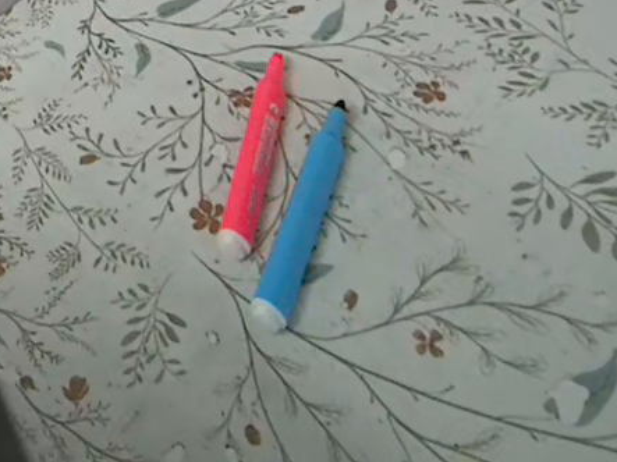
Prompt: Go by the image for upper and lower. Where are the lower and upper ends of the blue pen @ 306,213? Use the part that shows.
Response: 266,328 and 345,103

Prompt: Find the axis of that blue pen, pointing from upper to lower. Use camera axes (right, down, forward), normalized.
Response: [-0.34, 0.77, -0.54]

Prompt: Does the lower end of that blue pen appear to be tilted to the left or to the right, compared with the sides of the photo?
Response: left

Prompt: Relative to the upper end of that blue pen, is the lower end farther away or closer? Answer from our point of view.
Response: closer

